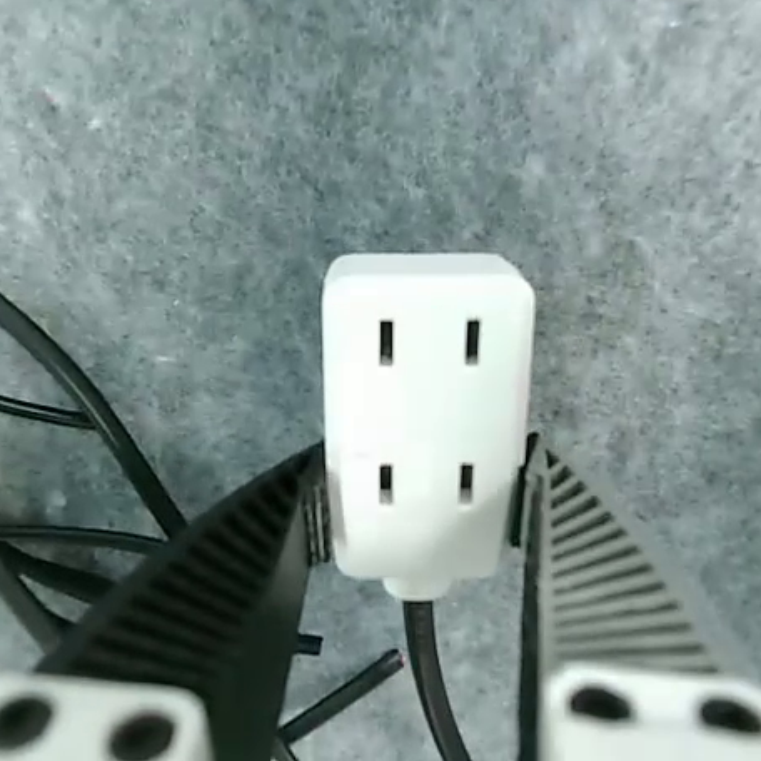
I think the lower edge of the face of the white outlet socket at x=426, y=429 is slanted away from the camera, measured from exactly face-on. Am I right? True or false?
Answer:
True.
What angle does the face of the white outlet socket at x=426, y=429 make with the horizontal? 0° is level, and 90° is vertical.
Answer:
4 deg.
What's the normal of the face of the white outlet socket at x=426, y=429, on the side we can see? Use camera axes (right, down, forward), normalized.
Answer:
(-0.03, 0.35, -0.93)
